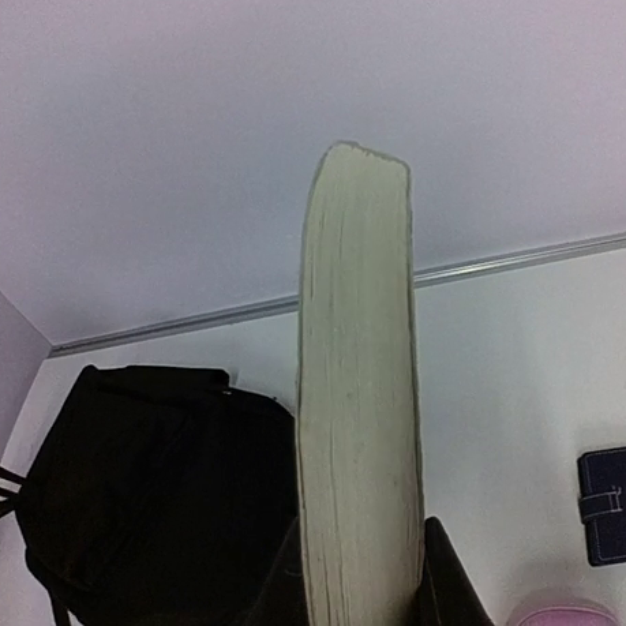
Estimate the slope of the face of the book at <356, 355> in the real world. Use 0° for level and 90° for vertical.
43°
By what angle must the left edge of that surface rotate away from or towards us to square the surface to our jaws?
turn it 20° away from us
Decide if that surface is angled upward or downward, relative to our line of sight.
upward
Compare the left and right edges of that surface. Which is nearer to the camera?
the left edge
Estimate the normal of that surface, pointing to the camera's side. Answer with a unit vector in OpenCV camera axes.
[0.20, -0.27, -0.94]
